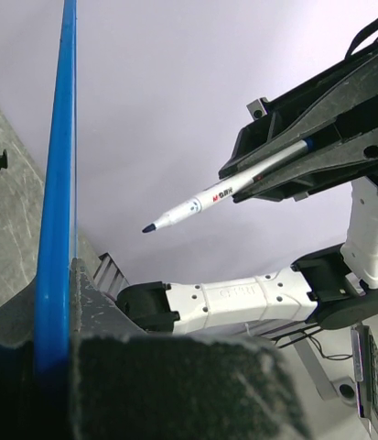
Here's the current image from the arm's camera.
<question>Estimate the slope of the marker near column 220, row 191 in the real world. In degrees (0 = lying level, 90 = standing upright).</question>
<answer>53 degrees</answer>
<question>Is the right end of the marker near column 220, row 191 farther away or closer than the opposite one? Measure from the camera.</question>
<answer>farther away</answer>
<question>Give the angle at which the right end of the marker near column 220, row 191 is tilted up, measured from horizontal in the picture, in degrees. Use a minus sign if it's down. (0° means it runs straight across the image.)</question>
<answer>29</answer>
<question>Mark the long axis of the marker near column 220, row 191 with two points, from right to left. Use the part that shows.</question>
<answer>column 311, row 141 and column 143, row 233</answer>
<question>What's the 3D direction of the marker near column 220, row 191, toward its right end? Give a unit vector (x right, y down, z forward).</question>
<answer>[0.75, -0.43, 0.49]</answer>
